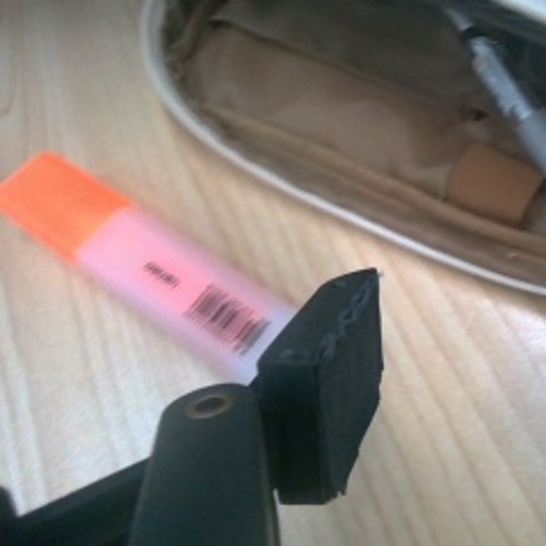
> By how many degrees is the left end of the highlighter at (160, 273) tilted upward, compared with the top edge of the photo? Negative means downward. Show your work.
Ends: left (16, 171); right (272, 355)
Result: 36
